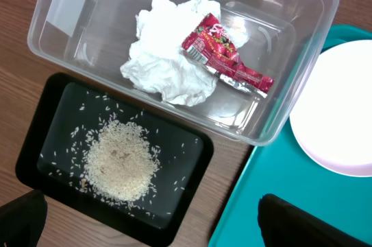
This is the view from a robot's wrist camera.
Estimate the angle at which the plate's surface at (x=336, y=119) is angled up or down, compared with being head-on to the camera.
2 degrees down
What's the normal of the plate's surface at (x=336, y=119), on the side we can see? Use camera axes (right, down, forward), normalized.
[0.03, 0.04, -1.00]
